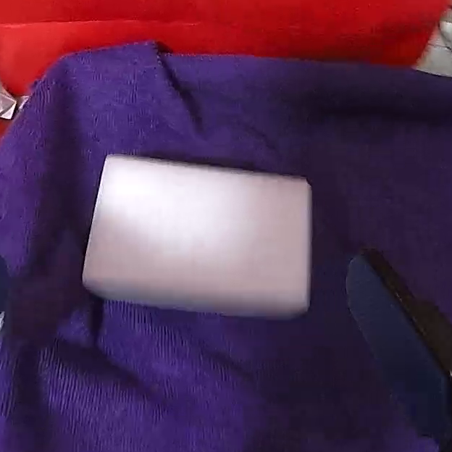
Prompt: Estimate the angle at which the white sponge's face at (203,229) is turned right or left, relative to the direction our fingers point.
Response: 4 degrees right

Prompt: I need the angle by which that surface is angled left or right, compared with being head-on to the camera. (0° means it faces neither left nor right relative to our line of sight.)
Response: 7 degrees right

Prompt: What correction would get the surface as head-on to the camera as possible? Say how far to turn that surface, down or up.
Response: turn it 17 degrees down

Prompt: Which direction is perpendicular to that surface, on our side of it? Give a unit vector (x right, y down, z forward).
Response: (0.16, -0.30, -0.94)

